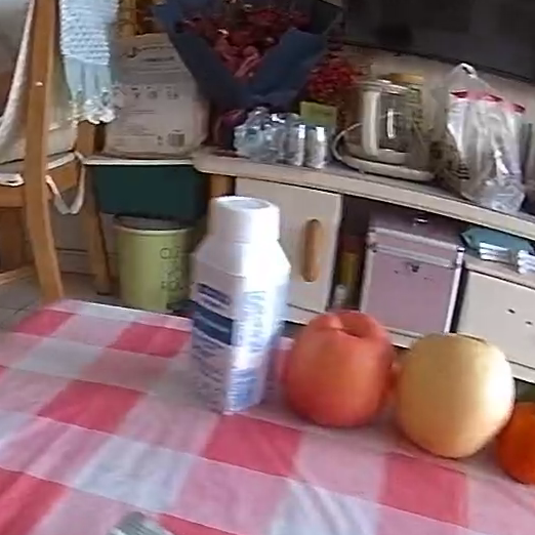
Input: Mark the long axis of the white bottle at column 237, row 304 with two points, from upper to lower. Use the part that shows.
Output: column 244, row 196 and column 227, row 412
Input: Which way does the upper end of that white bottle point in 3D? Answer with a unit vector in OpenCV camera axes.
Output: (0.10, -0.97, -0.23)
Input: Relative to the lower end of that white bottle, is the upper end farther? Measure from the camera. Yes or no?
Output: No.
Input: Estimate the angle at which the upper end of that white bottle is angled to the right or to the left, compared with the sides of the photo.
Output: 5 degrees right.
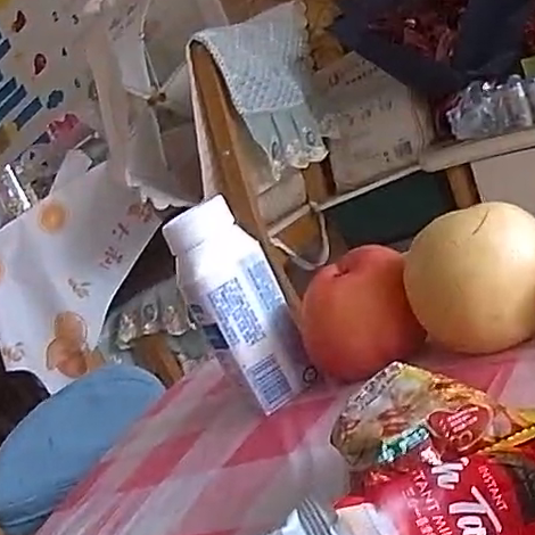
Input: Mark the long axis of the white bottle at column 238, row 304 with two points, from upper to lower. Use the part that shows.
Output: column 188, row 209 and column 292, row 398
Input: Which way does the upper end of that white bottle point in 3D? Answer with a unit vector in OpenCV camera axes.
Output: (-0.48, -0.87, -0.10)
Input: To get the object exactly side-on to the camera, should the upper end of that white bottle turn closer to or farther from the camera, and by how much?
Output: Turn it 7 degrees farther from the camera.
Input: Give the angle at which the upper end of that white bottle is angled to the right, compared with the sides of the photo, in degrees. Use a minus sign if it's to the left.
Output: -29
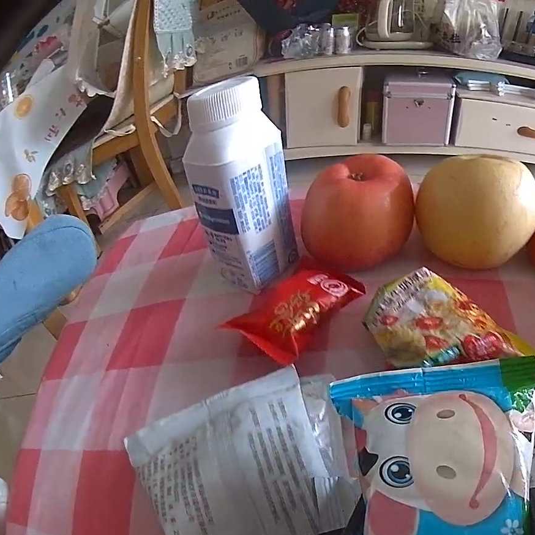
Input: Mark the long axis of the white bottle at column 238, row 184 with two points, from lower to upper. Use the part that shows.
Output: column 265, row 287 and column 222, row 81
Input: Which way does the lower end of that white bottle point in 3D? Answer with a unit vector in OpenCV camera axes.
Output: (0.25, 0.80, 0.55)
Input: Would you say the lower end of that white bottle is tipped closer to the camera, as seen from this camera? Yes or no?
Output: No.
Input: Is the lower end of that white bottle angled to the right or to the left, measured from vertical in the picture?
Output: Right.
